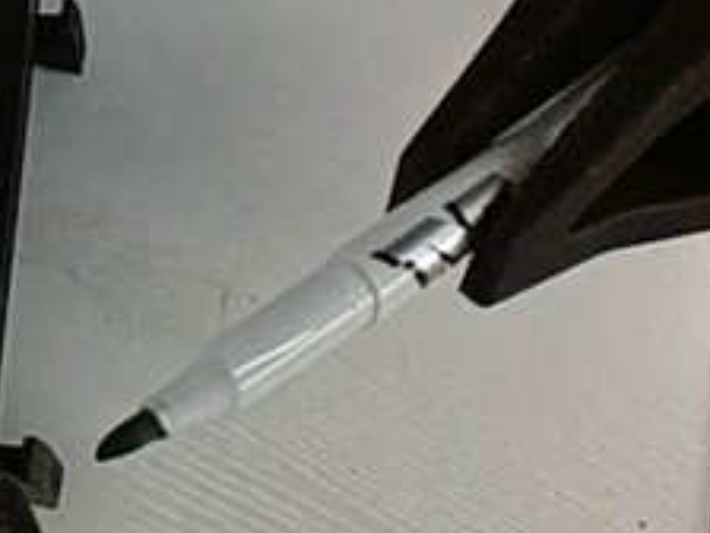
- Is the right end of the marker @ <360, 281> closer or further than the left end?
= Further
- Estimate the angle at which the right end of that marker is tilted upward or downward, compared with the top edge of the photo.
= Upward by 38°
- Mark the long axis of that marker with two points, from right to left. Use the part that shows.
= <602, 76> and <103, 464>
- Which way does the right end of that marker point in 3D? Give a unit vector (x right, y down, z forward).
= x=0.69, y=-0.52, z=0.51
